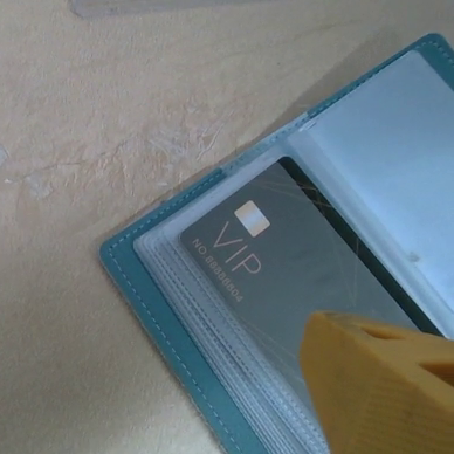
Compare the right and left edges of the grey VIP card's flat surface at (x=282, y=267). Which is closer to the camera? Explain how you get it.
Normal (right, down, forward): x=0.35, y=-0.16, z=-0.92
Result: left
